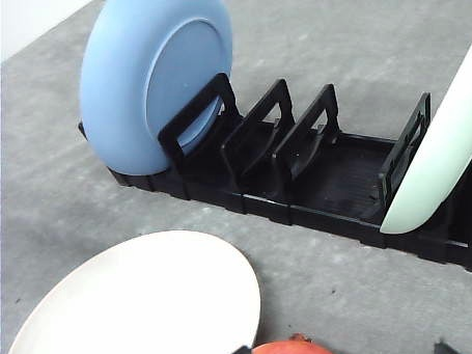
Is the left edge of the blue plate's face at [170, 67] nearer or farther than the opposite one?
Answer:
nearer
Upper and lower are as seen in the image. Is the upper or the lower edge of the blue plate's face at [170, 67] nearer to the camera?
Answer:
the upper edge
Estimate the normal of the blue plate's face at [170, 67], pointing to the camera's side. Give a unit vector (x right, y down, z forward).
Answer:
x=0.81, y=0.44, z=-0.38
